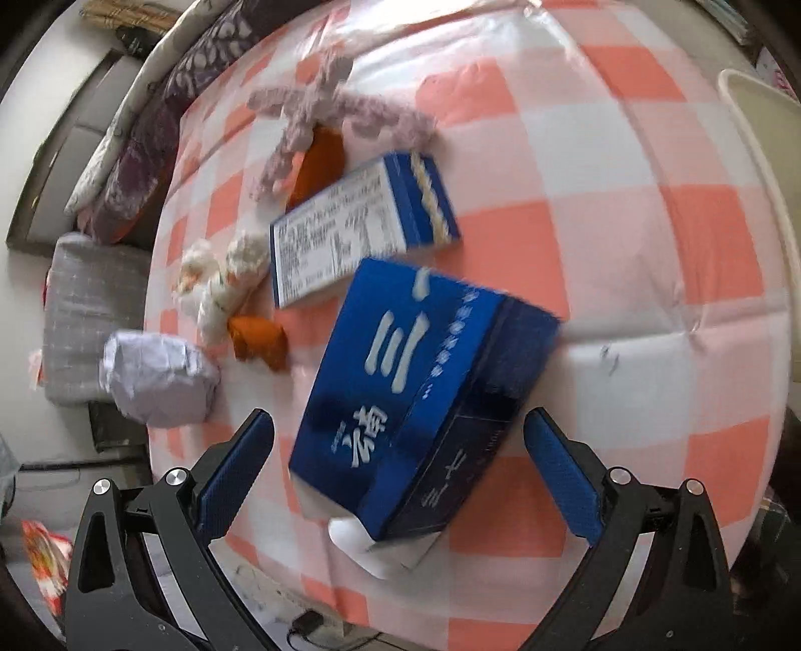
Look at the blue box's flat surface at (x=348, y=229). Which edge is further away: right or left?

The left edge.

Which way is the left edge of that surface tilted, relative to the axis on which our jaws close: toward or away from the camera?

Away from the camera.

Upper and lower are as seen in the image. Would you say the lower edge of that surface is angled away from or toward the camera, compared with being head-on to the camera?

Toward the camera.

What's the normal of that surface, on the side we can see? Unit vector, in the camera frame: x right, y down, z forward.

(-0.45, -0.09, -0.89)

